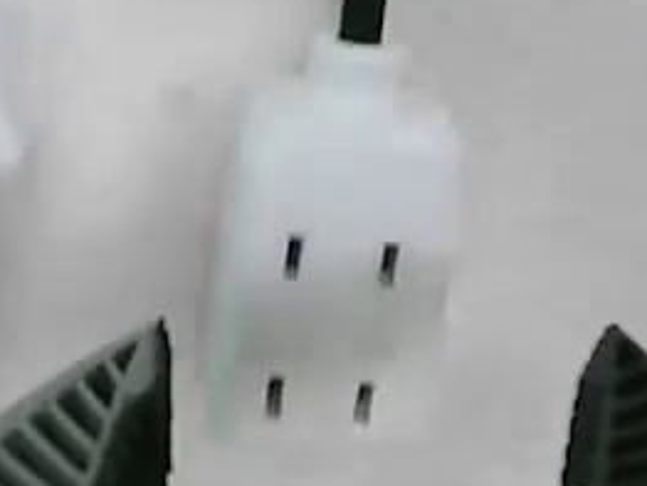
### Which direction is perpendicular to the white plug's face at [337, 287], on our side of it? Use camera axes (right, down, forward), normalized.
(0.12, 0.53, -0.84)

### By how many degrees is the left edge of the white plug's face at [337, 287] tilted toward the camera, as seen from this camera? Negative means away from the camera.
9

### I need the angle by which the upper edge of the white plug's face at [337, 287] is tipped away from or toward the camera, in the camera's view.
35° toward

